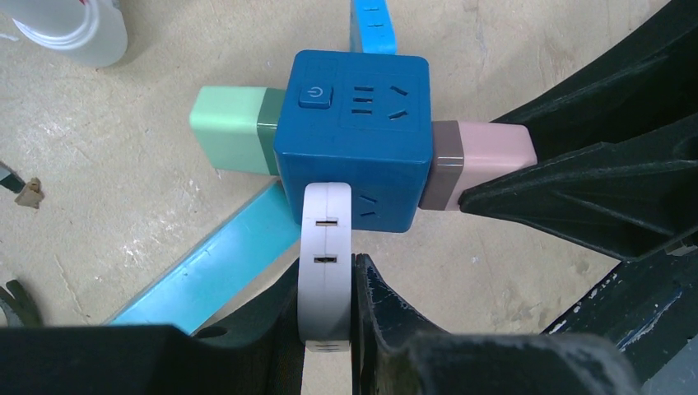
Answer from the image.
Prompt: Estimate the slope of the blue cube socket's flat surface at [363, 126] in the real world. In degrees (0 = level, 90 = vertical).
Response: 37°

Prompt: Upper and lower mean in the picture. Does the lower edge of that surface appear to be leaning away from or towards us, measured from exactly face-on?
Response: towards

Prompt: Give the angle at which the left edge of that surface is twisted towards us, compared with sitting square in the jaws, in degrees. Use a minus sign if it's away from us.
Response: 0

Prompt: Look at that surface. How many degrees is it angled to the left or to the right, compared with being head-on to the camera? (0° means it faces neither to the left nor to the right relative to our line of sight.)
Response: right by 3°

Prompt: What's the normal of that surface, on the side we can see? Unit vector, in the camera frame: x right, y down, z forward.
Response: (0.00, -0.48, -0.88)

